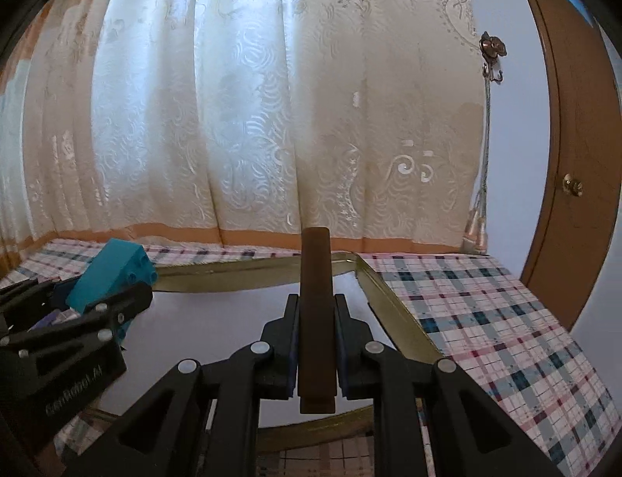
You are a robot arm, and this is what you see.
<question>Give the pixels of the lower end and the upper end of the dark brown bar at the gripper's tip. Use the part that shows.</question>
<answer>(x=316, y=413) and (x=316, y=227)</answer>
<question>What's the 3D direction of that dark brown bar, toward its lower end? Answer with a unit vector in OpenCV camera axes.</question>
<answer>x=-0.01, y=0.74, z=-0.67</answer>
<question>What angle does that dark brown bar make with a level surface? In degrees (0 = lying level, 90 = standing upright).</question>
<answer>24 degrees</answer>
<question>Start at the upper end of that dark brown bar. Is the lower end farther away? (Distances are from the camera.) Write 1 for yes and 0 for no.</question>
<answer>0</answer>
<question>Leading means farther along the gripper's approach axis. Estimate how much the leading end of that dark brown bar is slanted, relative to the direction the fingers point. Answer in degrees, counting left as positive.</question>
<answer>0</answer>
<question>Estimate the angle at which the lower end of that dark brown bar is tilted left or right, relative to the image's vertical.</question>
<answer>0 degrees</answer>
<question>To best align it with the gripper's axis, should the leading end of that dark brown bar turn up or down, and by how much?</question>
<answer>turn it 33 degrees down</answer>
